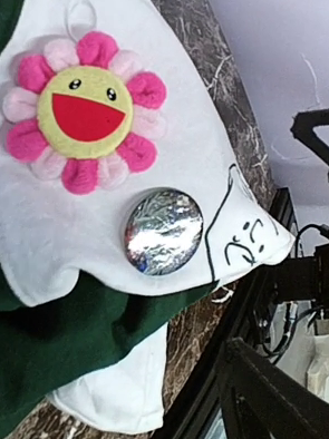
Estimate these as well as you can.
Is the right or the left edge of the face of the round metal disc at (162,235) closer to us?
Left

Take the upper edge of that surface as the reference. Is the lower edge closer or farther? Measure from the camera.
Farther

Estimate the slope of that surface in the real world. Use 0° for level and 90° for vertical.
26°

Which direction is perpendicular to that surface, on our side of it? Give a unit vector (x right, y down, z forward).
x=0.60, y=0.19, z=-0.78

